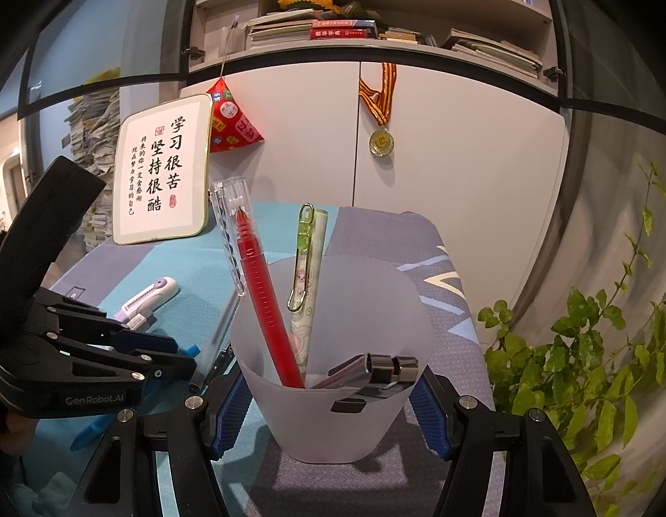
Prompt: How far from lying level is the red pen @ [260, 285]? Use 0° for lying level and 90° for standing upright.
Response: 59 degrees

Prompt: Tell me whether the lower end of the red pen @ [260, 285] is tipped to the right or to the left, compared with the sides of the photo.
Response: To the right

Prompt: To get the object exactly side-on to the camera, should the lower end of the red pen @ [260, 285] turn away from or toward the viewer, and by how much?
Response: Turn it toward the viewer by 7 degrees

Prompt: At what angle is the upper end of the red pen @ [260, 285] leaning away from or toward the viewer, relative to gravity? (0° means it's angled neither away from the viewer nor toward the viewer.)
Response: Away from the viewer by 30 degrees

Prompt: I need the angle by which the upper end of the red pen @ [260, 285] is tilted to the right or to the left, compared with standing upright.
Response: To the left by 9 degrees

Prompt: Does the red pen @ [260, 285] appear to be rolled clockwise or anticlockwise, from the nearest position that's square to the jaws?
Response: Anticlockwise

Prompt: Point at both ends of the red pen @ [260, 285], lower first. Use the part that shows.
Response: [296, 390] and [232, 178]

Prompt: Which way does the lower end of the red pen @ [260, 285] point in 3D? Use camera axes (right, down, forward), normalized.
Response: (0.26, 0.96, 0.07)

